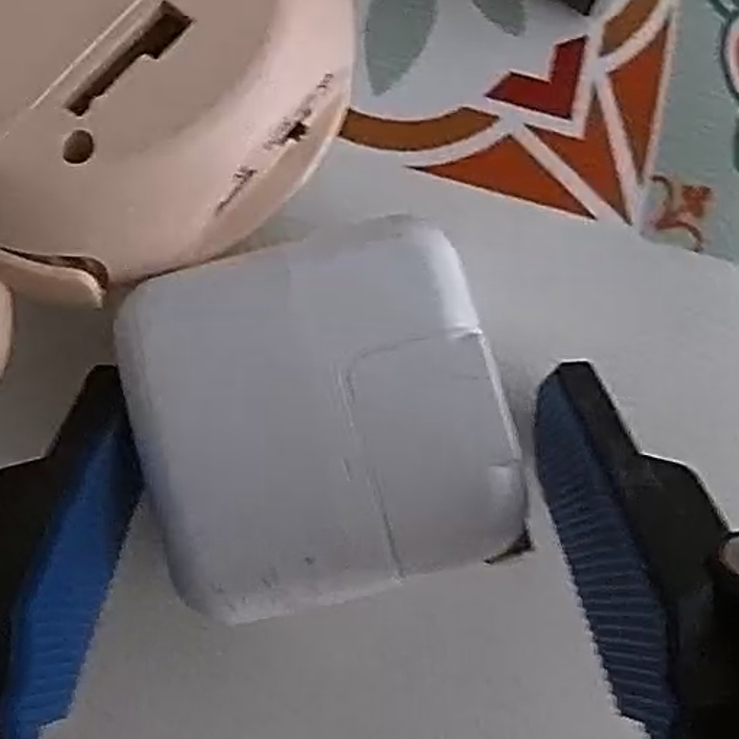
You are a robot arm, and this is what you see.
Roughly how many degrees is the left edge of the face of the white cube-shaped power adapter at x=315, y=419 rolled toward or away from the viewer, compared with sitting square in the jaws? 0°.
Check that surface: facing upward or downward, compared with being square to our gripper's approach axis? Upward.
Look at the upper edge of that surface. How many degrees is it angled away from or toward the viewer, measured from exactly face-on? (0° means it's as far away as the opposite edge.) 5° away from the viewer.
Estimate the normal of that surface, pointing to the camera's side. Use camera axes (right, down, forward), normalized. [0.03, -0.14, -0.99]
